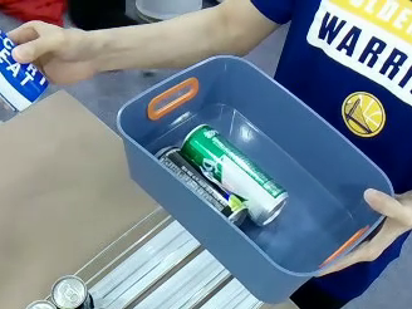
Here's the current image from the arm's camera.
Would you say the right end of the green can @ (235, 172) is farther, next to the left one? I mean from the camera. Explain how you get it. Ends: right (280, 212); left (189, 134)
Axis, left to right (right, down, forward): (0.72, 0.62, -0.30)
Result: No
